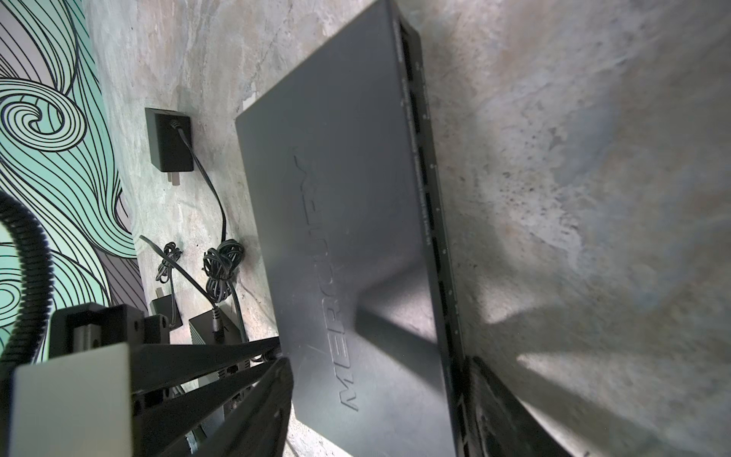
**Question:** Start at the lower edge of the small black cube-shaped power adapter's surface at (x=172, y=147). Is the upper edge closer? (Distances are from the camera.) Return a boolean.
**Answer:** True

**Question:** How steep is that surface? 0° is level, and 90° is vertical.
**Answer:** 81 degrees

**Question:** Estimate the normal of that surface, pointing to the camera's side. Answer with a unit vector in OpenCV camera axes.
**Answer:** (0.64, 0.38, -0.67)

